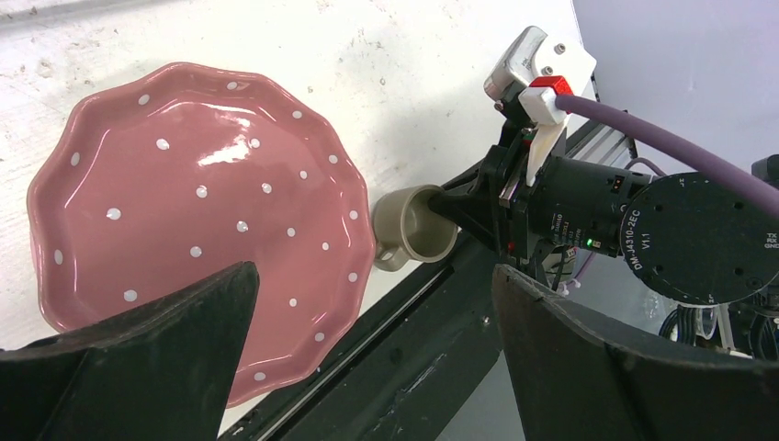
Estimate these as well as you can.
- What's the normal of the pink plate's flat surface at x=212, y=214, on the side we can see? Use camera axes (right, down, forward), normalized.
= (0.68, -0.11, -0.73)
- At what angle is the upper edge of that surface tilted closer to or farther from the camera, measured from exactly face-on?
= Farther by 8°
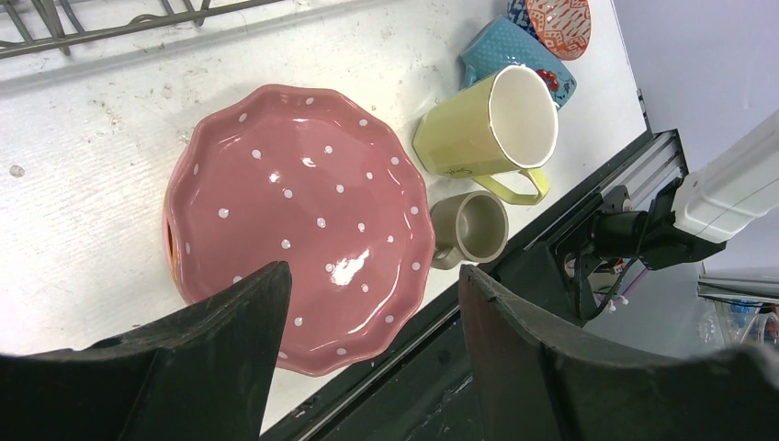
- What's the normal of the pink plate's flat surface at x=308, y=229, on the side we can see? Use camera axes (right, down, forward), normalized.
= (0.60, -0.14, -0.79)
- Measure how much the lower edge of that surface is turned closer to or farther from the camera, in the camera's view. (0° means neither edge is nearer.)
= Closer by 8°
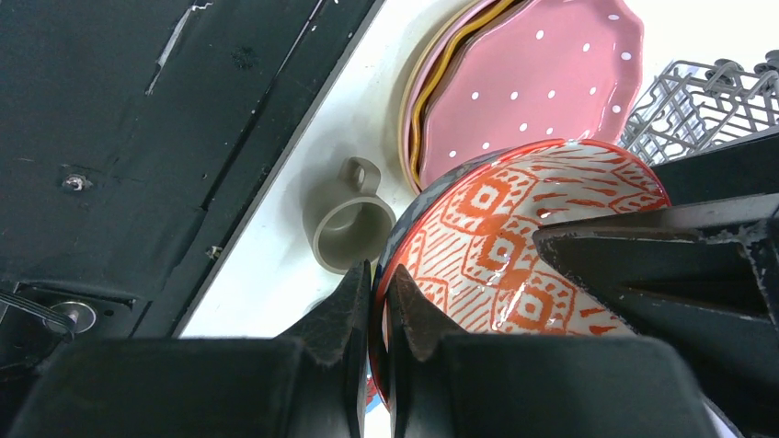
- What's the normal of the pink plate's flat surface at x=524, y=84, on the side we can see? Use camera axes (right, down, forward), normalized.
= (0.39, 0.61, -0.69)
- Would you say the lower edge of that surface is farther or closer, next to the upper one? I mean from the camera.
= Farther
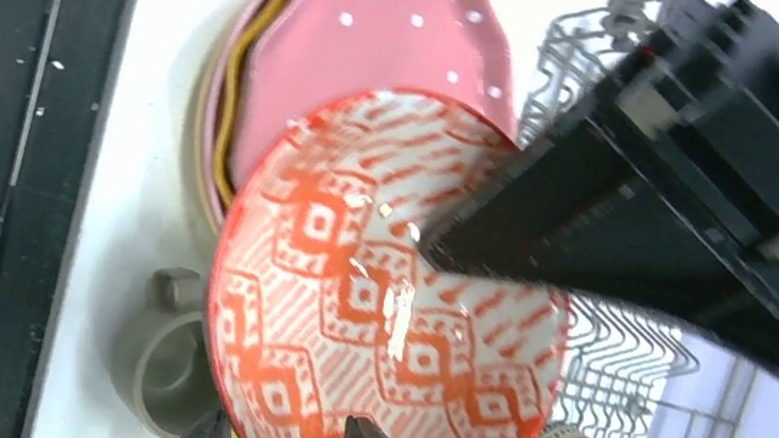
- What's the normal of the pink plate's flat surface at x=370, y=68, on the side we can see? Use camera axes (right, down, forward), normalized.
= (0.69, 0.18, -0.70)
